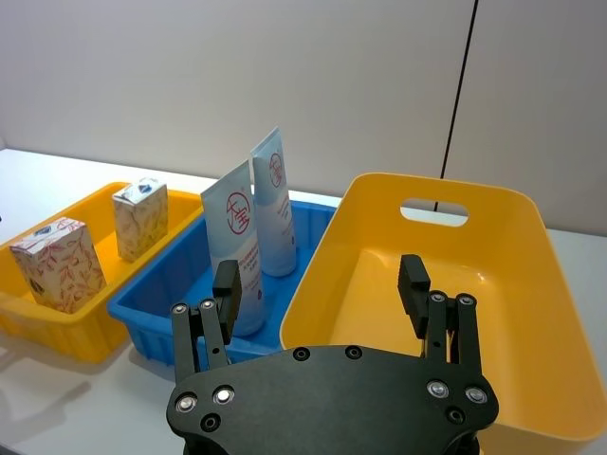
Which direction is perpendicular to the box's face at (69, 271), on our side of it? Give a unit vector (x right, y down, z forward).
(0.91, 0.24, -0.35)
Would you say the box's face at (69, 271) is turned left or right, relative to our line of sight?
right
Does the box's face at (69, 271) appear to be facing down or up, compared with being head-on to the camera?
down
